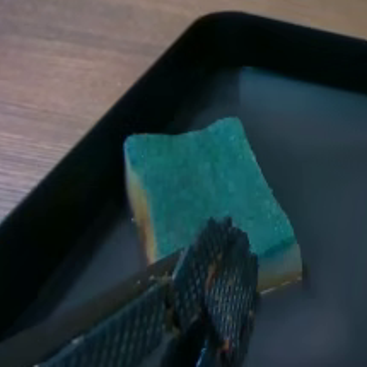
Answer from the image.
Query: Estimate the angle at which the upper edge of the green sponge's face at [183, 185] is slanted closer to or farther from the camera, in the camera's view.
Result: Farther from the camera by 43 deg
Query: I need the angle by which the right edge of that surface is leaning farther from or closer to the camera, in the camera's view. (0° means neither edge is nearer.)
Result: 0 deg
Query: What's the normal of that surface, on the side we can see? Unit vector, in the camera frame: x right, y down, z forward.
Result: [-0.01, -0.69, -0.73]
